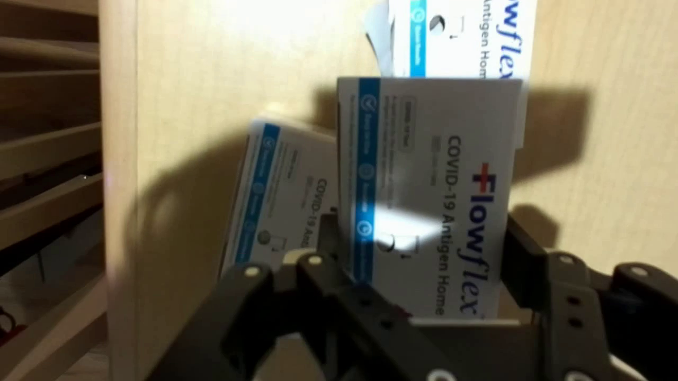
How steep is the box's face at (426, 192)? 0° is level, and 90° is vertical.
4 degrees

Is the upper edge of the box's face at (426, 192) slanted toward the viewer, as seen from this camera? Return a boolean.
True

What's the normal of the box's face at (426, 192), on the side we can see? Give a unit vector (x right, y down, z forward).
x=-0.05, y=0.28, z=-0.96

